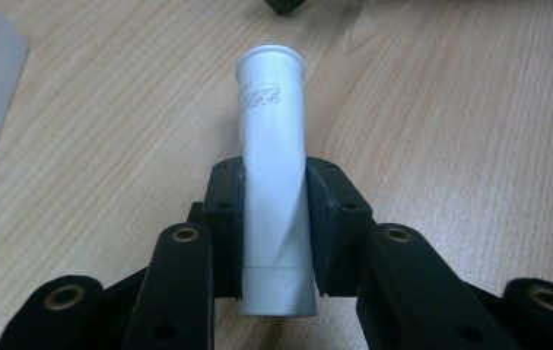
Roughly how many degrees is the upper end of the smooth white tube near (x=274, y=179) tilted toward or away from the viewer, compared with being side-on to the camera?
22 degrees away
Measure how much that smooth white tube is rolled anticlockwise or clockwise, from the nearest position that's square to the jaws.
1 degree anticlockwise
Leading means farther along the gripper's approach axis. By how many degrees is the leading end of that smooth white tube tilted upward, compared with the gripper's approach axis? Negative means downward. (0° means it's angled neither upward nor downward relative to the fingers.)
53
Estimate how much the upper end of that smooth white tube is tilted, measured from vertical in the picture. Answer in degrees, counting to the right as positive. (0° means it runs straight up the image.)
-3
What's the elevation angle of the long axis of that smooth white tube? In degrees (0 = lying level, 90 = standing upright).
9 degrees
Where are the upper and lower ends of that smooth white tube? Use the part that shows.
(x=267, y=45) and (x=281, y=315)
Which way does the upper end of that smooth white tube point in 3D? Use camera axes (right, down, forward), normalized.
(-0.05, -0.94, 0.33)
